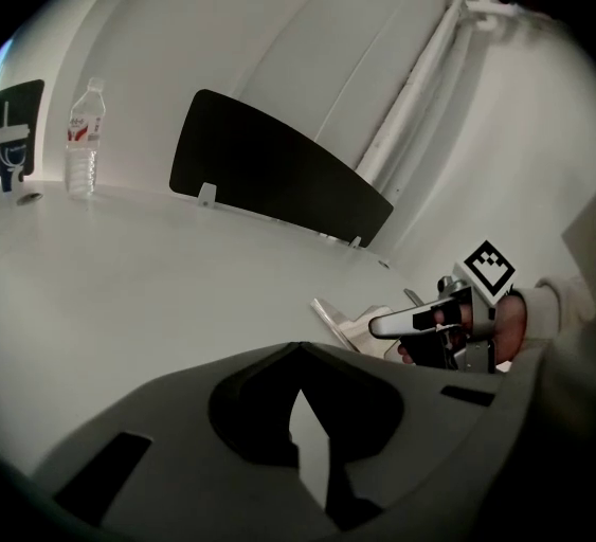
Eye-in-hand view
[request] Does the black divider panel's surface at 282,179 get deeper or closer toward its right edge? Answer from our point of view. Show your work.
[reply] Normal (right, down, forward): (0.40, 0.64, -0.65)
Result: Deeper
